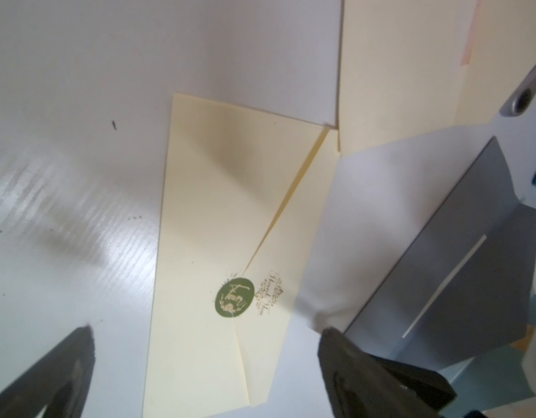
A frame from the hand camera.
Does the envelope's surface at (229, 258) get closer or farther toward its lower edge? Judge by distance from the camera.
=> Farther
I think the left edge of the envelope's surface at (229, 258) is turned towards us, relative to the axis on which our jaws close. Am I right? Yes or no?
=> Yes
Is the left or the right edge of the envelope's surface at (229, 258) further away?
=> Right
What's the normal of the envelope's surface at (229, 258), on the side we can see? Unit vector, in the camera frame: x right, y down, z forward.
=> [0.51, 0.33, -0.79]
